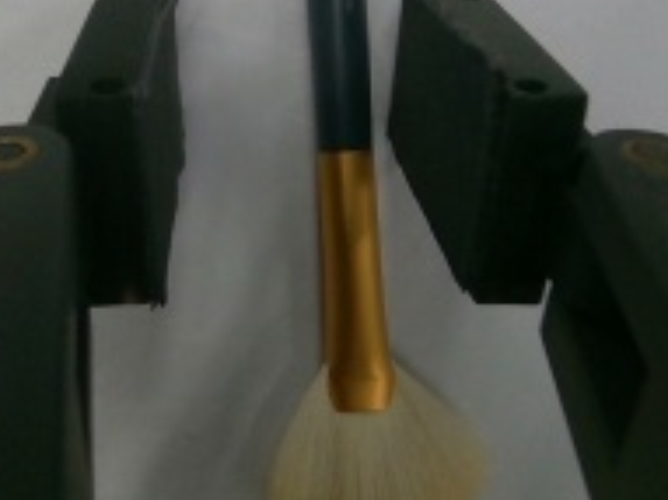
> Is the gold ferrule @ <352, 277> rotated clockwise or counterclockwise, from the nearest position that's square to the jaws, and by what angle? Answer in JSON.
{"direction": "CCW", "degrees": 5}
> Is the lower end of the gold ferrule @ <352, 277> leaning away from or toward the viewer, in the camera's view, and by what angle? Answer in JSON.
{"direction": "away", "degrees": 9}
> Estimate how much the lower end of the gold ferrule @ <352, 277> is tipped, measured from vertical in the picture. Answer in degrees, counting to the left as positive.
-5
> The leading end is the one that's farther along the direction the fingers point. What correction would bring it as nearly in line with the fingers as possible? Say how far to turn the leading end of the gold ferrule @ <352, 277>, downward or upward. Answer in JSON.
{"turn": "down", "degrees": 68}
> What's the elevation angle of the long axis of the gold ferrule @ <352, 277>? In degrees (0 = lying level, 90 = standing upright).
4°
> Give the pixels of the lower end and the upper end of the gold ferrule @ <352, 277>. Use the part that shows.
<363, 411> and <341, 151>
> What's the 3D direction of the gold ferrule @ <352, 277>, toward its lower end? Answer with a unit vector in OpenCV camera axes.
x=0.07, y=0.99, z=0.12
